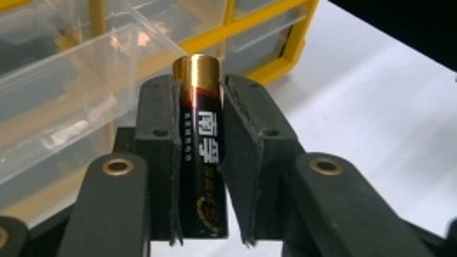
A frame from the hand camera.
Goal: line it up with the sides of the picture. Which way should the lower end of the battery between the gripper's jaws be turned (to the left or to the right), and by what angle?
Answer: turn it 2 degrees to the left
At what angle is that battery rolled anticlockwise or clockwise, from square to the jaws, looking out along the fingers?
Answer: 2 degrees anticlockwise
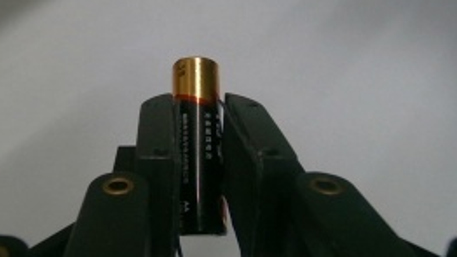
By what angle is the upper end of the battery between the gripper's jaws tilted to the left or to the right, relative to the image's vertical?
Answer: 3 degrees to the left
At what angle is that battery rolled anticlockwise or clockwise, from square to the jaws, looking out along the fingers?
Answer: 2 degrees anticlockwise
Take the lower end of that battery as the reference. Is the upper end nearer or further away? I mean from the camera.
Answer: further away
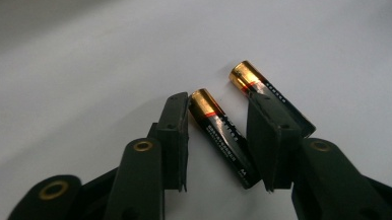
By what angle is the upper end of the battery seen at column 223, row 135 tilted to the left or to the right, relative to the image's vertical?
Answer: 34 degrees to the left
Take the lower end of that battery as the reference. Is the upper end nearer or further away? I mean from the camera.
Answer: further away
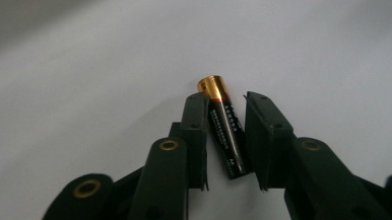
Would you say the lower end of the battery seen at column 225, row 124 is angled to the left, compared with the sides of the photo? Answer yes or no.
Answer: no
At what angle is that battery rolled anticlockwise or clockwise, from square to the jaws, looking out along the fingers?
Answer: 17 degrees anticlockwise
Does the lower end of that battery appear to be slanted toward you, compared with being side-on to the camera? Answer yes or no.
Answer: yes
